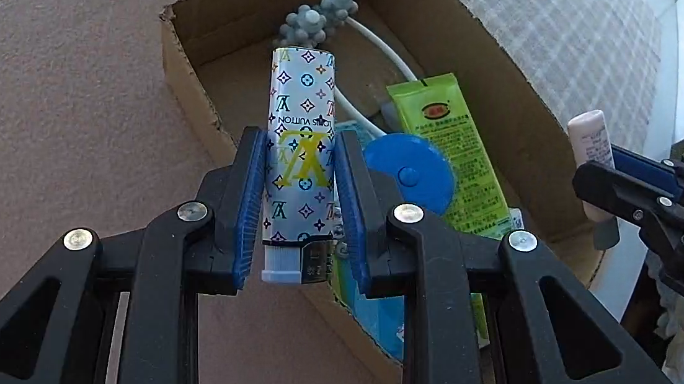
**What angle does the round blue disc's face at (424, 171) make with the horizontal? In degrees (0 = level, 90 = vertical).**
12°

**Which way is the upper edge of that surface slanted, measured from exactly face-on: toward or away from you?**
away

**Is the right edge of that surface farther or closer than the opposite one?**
farther

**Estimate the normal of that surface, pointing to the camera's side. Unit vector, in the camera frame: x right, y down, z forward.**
(0.21, -0.33, -0.92)

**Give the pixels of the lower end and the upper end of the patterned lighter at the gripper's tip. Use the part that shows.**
(294, 284) and (302, 48)

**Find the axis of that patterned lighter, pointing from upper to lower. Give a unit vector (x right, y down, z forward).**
(0.00, 1.00, -0.08)

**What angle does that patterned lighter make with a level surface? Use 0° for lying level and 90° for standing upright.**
8°

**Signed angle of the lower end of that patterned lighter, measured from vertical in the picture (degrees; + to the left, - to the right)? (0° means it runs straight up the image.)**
2

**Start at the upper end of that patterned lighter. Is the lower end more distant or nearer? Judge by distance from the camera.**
nearer

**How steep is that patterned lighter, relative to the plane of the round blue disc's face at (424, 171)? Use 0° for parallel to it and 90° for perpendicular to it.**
15°

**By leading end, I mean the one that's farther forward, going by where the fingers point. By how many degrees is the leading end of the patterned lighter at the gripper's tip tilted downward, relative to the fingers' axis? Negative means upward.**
-47

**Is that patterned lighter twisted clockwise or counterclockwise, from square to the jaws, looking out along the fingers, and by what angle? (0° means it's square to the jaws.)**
CW by 3°

